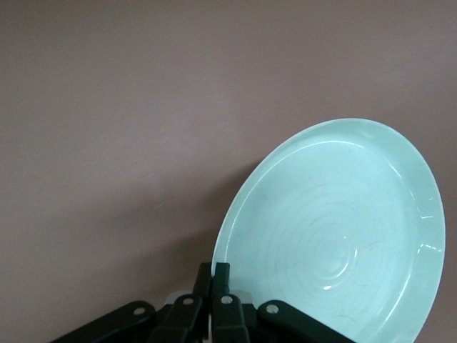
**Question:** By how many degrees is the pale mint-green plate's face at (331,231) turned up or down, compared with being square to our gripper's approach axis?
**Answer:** 3 degrees down

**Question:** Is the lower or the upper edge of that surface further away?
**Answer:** Lower

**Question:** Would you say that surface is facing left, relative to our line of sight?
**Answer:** Nope

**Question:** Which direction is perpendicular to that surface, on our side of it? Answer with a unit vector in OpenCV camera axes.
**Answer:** [0.25, 0.11, -0.96]

